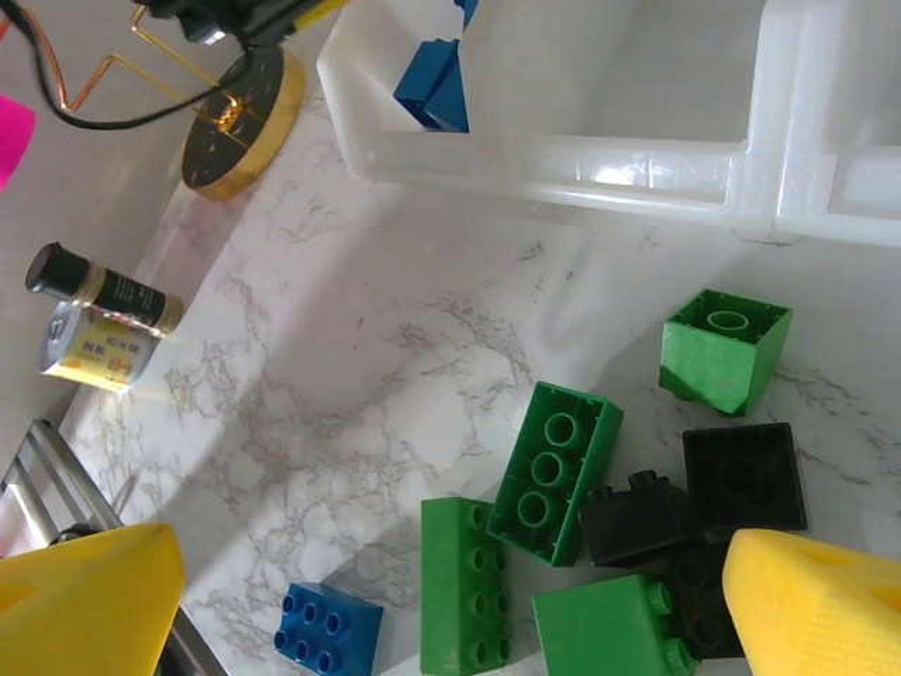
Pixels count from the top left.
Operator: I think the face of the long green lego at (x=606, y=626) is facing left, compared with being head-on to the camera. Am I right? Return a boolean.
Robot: True
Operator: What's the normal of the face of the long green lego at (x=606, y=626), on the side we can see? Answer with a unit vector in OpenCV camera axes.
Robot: x=-0.57, y=-0.31, z=-0.76
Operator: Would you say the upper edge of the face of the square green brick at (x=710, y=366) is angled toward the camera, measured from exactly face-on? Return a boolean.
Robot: True
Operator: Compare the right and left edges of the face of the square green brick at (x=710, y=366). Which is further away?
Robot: Left.
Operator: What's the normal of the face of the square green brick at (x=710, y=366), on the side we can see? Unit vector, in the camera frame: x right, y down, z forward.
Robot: x=-0.71, y=0.43, z=-0.56
